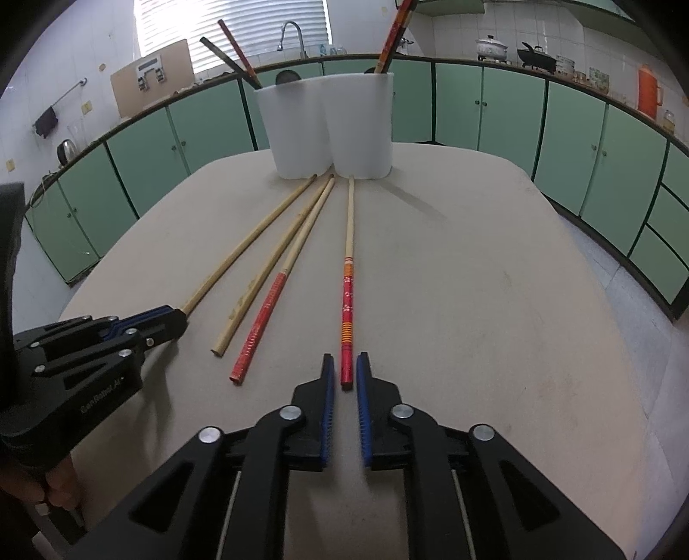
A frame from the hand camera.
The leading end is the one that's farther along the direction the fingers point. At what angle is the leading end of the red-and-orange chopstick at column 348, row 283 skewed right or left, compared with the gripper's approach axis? 2 degrees right
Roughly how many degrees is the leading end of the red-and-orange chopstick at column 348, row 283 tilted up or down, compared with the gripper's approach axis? 32 degrees up
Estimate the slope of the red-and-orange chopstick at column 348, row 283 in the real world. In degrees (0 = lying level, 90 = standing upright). 0 degrees
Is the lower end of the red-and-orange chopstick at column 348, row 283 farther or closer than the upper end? Closer
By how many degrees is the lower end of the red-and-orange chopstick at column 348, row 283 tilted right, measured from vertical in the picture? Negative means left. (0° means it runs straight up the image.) -2
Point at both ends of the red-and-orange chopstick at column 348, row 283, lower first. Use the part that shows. column 345, row 390 and column 351, row 177
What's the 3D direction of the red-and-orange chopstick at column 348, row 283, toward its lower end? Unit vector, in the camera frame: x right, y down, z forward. [-0.03, 0.69, -0.72]
